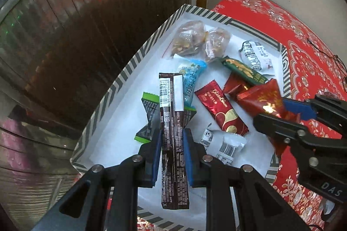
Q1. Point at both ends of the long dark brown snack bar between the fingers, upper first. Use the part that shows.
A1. (169, 72) and (175, 209)

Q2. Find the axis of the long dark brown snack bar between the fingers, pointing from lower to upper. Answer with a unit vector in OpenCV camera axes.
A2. (-0.04, -0.98, 0.20)

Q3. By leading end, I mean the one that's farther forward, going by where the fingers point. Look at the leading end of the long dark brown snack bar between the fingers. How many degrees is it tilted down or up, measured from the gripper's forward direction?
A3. 56° up

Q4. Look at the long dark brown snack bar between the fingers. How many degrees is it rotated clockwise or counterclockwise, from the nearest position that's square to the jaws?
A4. 3° counterclockwise

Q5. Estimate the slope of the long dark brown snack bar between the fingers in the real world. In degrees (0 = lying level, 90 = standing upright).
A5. 5°

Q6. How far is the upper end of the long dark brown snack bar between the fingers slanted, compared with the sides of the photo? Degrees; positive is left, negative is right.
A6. 2

